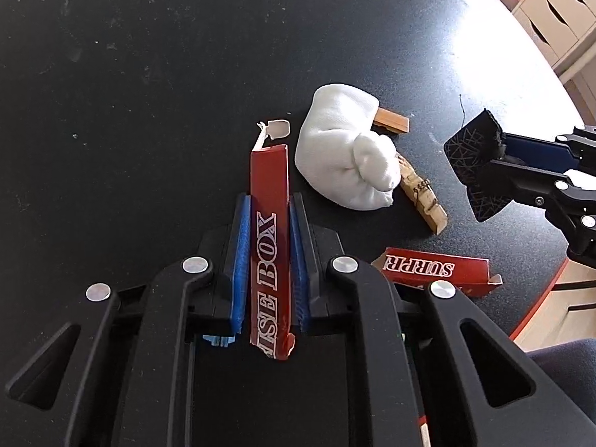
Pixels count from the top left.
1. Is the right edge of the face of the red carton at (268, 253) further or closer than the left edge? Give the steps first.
Normal (right, down, forward): [-0.21, -0.11, -0.97]
Result: Closer
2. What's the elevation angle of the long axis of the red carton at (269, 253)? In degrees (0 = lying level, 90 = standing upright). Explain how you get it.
Ends: upper (268, 144); lower (271, 360)
Axis, lower to upper (right, down, forward): [-0.04, -0.99, 0.12]
Up: [0.25, -0.20, -0.95]
Result: 4°
